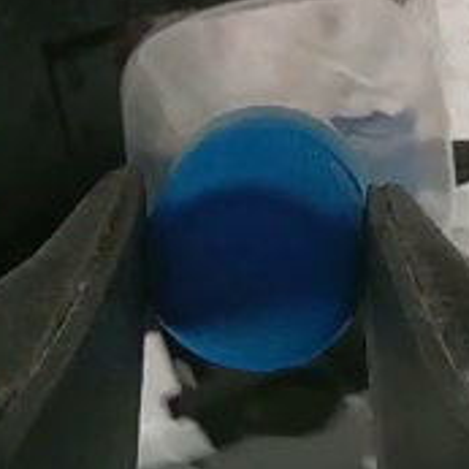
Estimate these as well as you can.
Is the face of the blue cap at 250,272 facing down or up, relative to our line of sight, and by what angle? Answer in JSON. {"direction": "down", "degrees": 26}
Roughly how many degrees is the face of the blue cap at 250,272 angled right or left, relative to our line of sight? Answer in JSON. {"direction": "left", "degrees": 4}
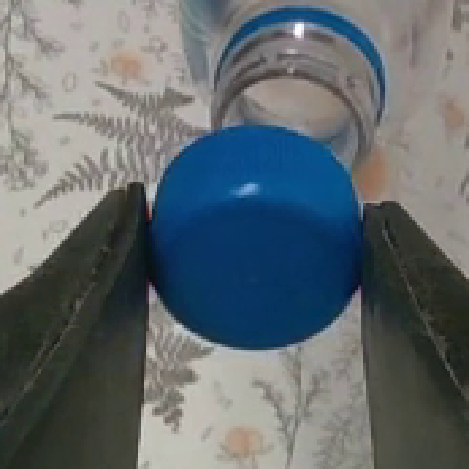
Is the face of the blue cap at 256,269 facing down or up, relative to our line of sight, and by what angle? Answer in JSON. {"direction": "down", "degrees": 37}
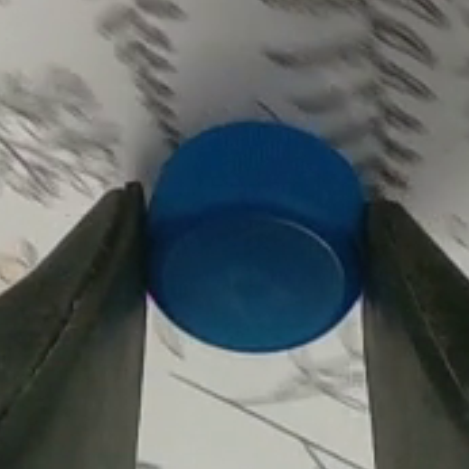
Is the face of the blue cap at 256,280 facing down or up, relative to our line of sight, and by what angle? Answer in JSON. {"direction": "down", "degrees": 46}
